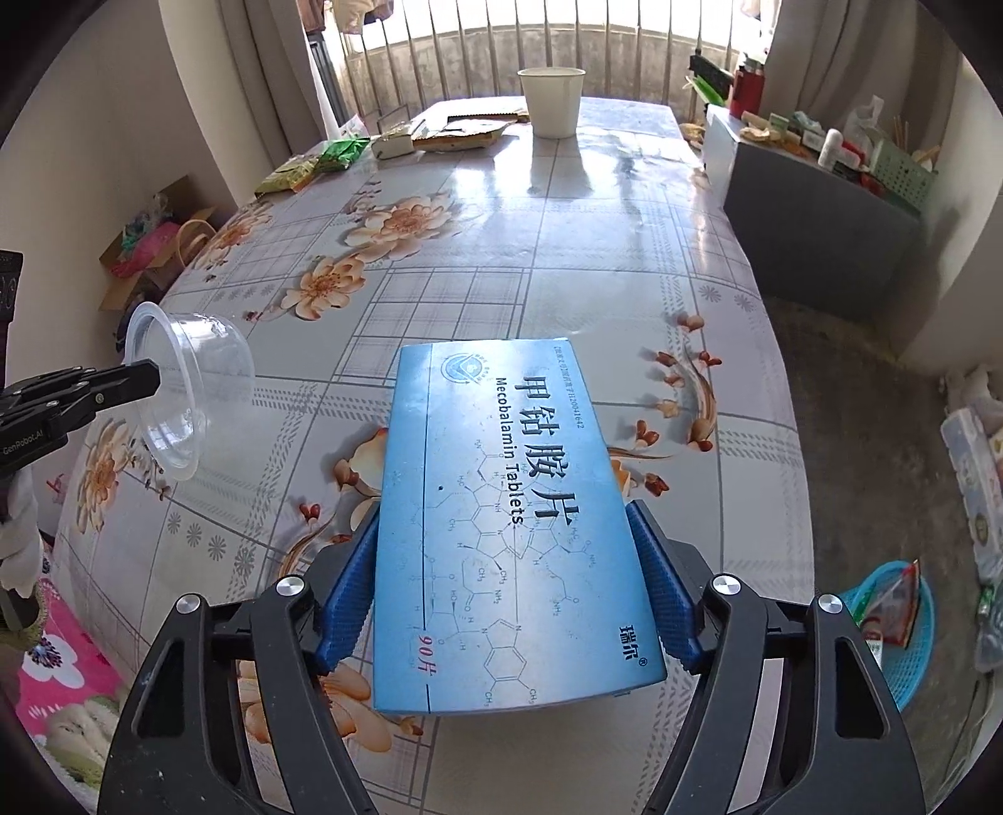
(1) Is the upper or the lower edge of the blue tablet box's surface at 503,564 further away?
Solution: the upper edge
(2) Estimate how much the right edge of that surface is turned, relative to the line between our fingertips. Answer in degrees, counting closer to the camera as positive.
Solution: -3
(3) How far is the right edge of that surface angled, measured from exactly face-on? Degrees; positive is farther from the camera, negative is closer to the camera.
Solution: 2
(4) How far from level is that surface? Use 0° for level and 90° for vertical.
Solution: 17 deg
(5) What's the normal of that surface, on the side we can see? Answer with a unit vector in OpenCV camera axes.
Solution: [0.03, -0.72, -0.69]
